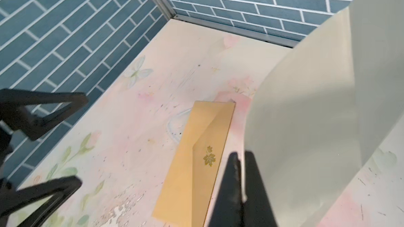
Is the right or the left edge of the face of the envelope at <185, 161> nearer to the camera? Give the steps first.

Normal (right, down, forward): [-0.47, -0.46, -0.75]
Result: the right edge

